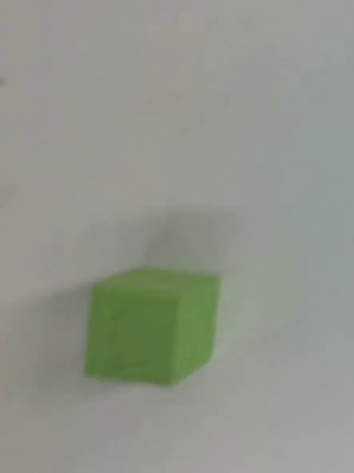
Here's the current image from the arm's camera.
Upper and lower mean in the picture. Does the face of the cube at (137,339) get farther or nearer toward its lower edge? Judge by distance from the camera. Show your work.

Normal (right, down, forward): x=-0.46, y=0.11, z=-0.88
Result: Farther.

